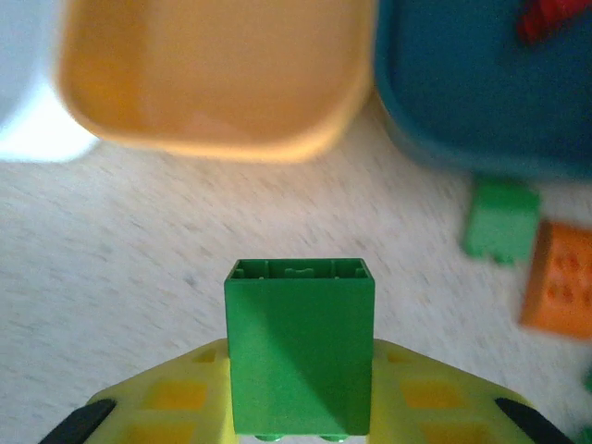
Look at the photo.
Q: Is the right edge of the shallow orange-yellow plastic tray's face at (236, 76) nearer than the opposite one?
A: yep
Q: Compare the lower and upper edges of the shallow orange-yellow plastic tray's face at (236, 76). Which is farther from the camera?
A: the upper edge
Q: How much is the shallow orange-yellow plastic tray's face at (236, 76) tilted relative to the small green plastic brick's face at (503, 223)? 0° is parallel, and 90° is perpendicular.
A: 4 degrees
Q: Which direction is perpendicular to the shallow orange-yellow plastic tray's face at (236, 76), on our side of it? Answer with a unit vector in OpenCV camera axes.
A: [-0.14, -0.07, -0.99]
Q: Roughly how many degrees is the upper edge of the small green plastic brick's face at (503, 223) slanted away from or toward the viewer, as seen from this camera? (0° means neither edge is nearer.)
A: 4 degrees away from the viewer
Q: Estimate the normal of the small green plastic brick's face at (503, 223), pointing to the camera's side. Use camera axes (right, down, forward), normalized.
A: [-0.21, -0.07, -0.97]
